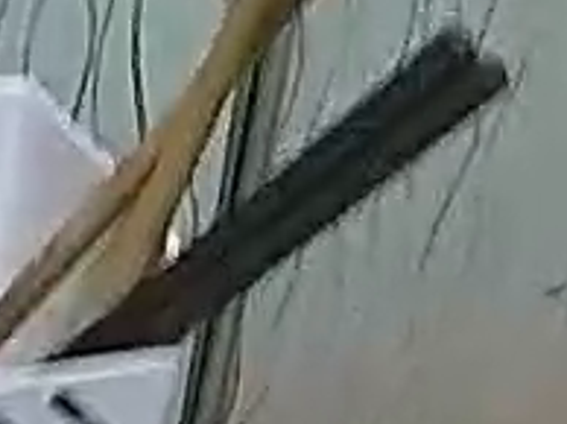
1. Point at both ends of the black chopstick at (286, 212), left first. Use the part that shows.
(78, 373) and (490, 48)
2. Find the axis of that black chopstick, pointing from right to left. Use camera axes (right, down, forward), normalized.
[-0.72, 0.56, 0.40]
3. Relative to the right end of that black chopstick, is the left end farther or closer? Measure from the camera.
Farther
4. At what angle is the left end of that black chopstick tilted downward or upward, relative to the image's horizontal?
Down by 38°
